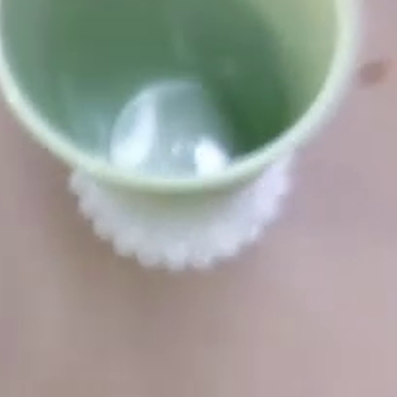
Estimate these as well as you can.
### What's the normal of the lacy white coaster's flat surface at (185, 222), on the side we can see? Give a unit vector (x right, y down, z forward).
[0.02, -0.11, -0.99]

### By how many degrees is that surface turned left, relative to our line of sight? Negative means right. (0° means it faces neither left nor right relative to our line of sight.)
0

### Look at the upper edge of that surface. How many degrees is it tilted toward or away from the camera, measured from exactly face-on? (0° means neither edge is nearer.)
Away by 4°

